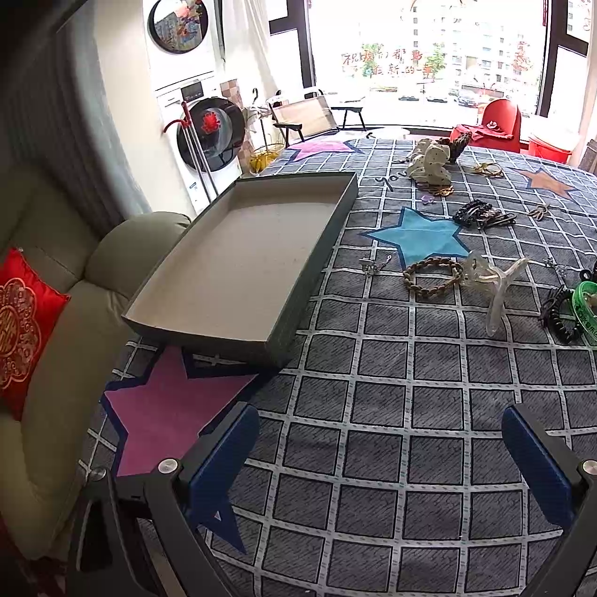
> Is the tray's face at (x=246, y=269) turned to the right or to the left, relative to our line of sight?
to the left
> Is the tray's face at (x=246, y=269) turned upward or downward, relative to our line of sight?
upward
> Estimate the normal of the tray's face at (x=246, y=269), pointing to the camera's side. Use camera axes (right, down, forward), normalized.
[-0.23, -0.66, -0.72]
